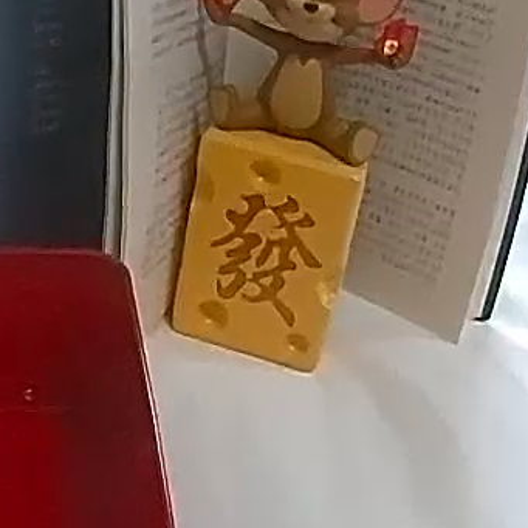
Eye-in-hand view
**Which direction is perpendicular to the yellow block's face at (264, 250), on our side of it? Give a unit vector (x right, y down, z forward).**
(-0.17, 0.34, -0.92)

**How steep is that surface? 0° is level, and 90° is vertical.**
83°

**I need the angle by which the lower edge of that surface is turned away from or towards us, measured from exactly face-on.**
Away from us by 20°

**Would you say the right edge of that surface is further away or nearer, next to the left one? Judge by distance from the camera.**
Nearer

